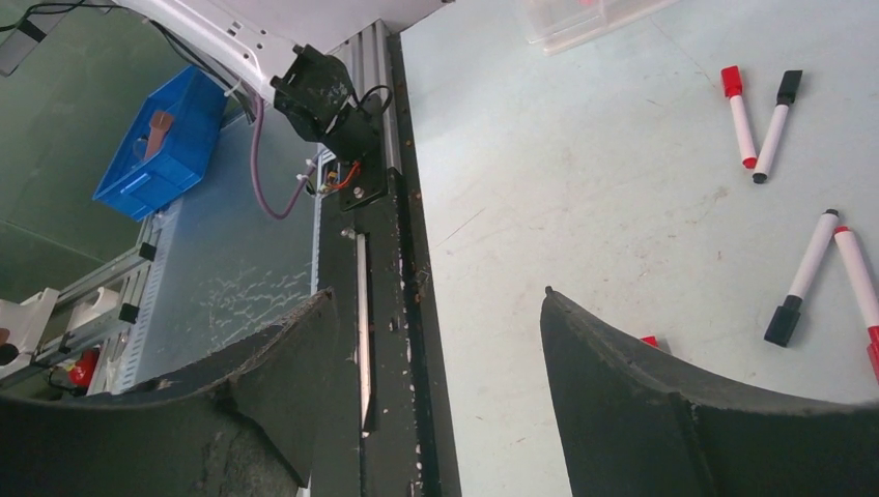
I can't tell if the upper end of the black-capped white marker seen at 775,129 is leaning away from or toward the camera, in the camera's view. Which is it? Away from the camera.
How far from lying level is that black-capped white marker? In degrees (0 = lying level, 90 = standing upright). 3 deg.
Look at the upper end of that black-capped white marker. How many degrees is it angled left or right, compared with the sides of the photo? 18 deg right.
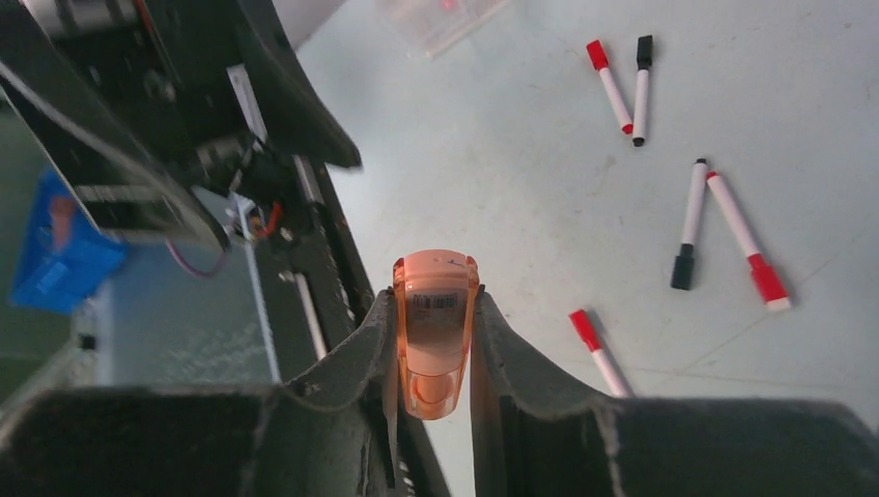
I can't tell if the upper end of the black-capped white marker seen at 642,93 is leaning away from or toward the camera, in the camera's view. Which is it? Away from the camera.
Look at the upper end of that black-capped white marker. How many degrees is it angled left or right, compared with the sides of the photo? 4 deg right.
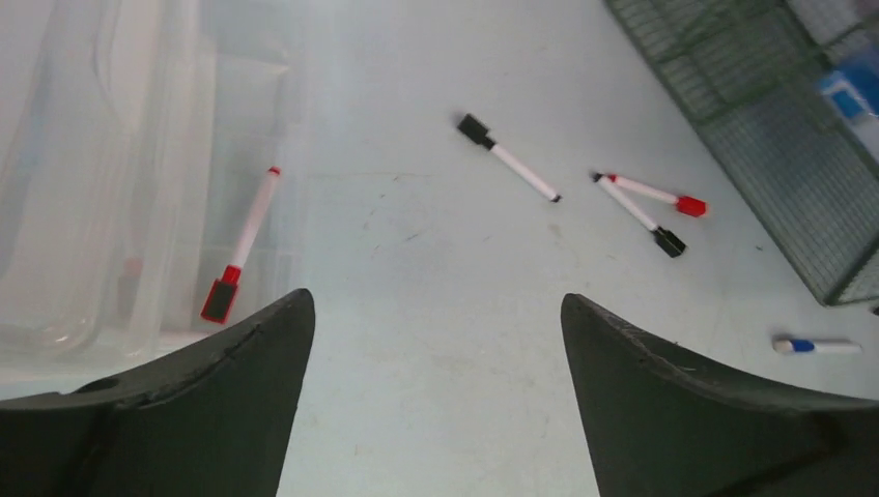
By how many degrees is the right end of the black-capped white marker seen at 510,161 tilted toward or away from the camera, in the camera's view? 7 deg away from the camera.
